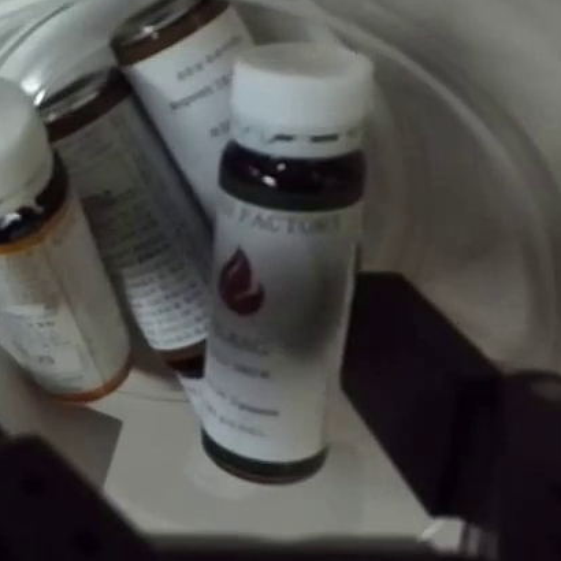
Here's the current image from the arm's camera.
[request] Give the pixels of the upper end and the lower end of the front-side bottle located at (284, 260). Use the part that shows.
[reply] (307, 41) and (261, 481)
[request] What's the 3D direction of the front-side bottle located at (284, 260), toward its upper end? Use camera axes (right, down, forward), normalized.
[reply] (0.10, -0.89, -0.44)
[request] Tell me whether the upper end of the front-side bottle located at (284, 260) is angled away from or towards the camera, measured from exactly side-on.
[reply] Towards the camera
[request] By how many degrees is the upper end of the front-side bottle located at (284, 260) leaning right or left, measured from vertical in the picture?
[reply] Right by 6°
